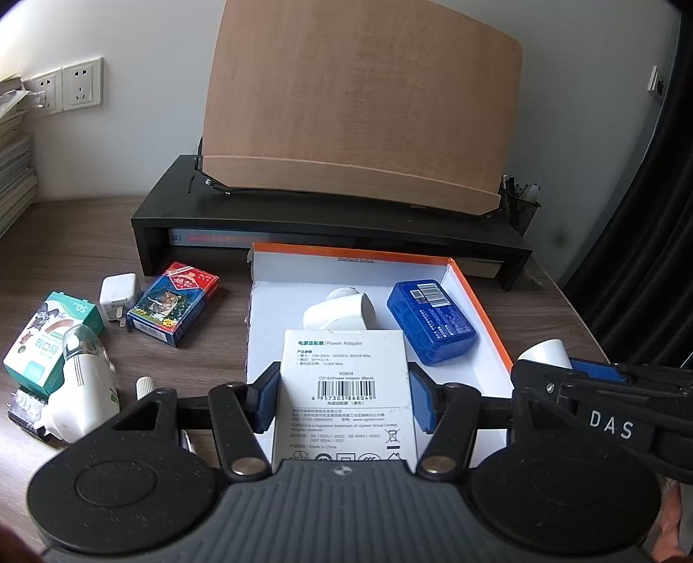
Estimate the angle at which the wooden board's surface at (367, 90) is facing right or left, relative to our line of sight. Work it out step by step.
Normal (right, down, forward): [0.20, 0.43, -0.88]
Result: 15 degrees right.
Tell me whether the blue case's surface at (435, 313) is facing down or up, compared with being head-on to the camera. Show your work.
Normal (right, down, forward): [0.18, -0.75, -0.63]
Result: Up.
